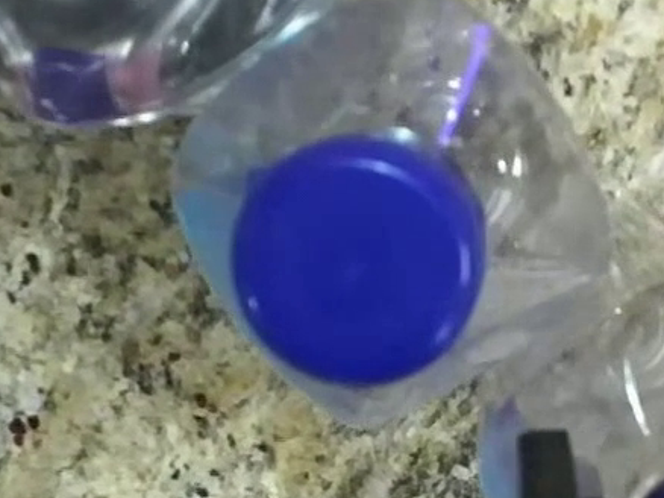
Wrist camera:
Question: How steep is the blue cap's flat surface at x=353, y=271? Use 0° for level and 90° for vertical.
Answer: 1 degree

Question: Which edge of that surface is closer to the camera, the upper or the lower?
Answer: the upper edge

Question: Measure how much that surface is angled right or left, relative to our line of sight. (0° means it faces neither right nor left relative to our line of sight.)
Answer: left by 7 degrees

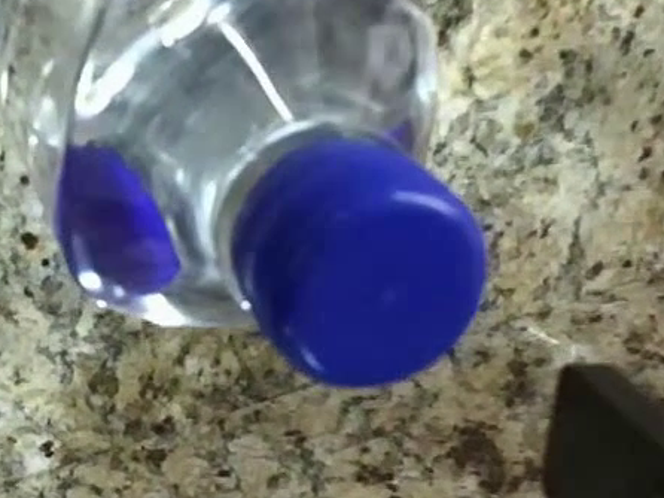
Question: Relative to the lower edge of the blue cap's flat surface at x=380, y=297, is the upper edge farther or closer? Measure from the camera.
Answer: closer

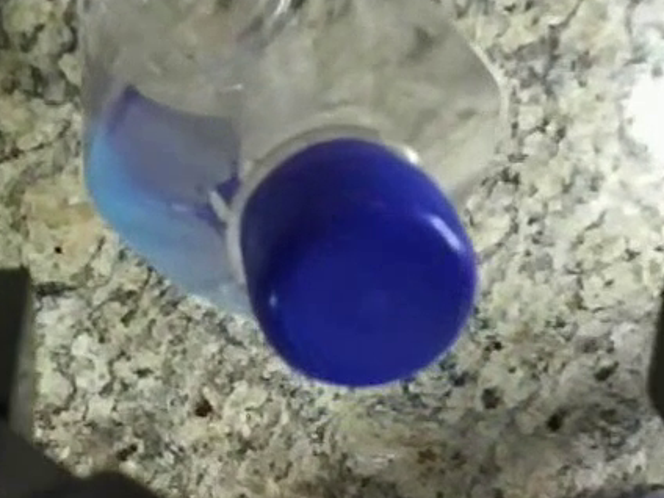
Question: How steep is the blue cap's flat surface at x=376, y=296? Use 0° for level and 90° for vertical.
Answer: 4 degrees

